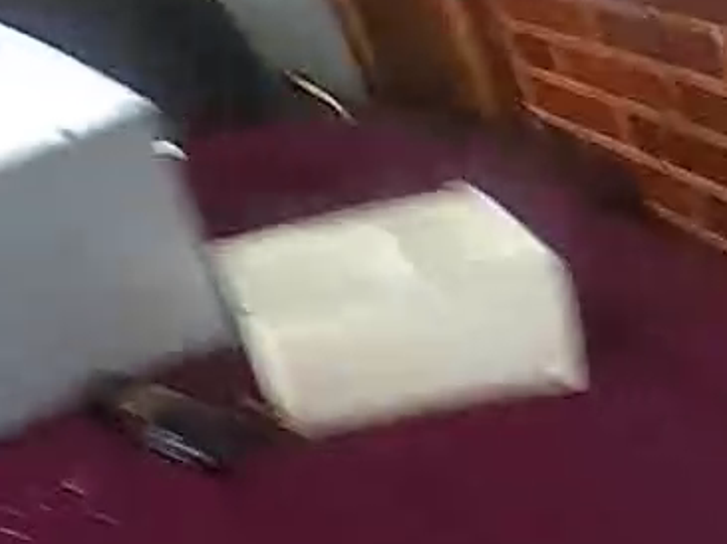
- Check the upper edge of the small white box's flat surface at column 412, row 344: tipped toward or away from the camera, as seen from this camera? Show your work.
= Normal (right, down, forward): [0.21, 0.24, -0.95]
Result: toward the camera
